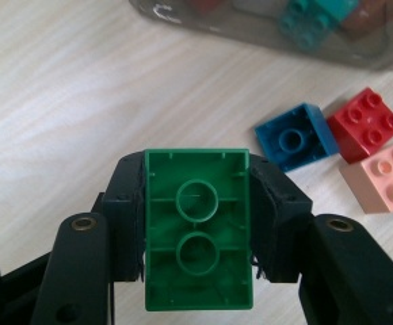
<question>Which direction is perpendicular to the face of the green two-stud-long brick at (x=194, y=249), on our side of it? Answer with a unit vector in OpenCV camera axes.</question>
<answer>x=0.17, y=-0.19, z=-0.97</answer>
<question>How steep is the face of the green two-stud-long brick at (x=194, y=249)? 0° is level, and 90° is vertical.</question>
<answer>1 degree.</answer>
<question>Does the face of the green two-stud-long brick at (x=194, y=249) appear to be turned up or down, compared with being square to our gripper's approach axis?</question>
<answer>Up.</answer>
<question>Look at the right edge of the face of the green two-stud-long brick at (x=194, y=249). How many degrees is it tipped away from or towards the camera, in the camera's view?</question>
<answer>Away by 10 degrees.</answer>
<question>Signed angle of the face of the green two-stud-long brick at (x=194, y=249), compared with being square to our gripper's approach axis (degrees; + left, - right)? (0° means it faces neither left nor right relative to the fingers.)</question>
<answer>-5</answer>
